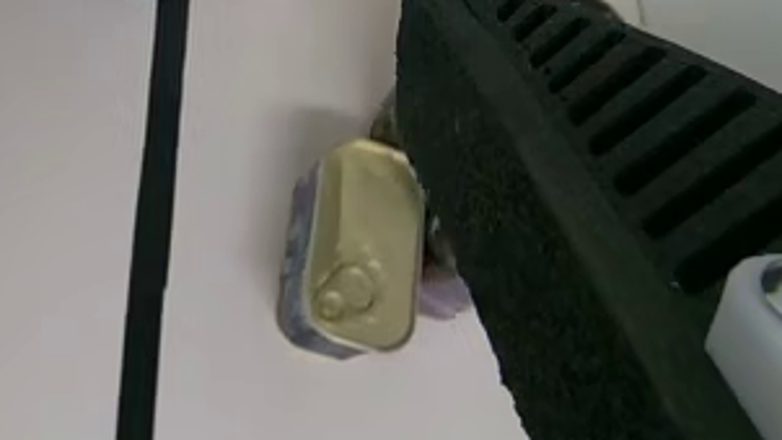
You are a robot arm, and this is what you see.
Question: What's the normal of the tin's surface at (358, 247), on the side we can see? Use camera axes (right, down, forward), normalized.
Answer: [0.41, -0.24, -0.88]

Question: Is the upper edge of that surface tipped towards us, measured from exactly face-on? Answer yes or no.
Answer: No

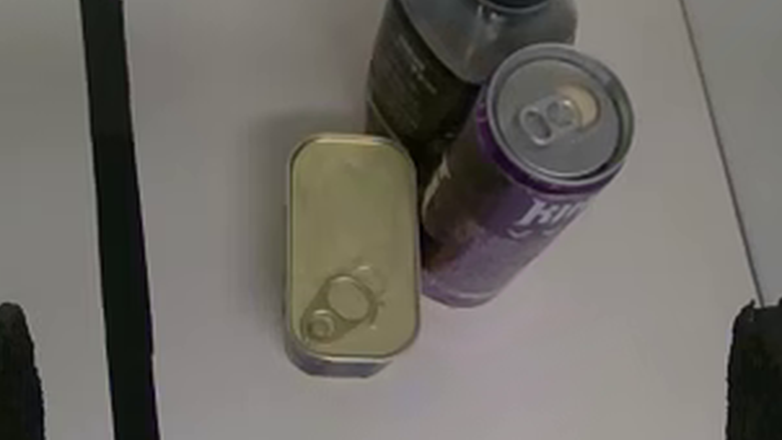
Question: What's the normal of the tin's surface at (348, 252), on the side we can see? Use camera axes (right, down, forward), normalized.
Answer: [0.16, -0.32, -0.93]

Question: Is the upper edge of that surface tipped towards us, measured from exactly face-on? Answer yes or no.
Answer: No

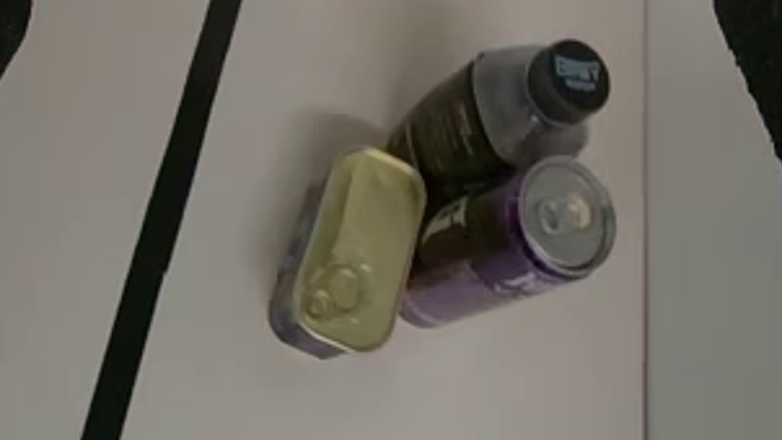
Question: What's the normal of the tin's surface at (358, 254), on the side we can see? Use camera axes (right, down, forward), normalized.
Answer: [0.40, -0.19, -0.90]

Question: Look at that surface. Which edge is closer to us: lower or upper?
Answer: Lower

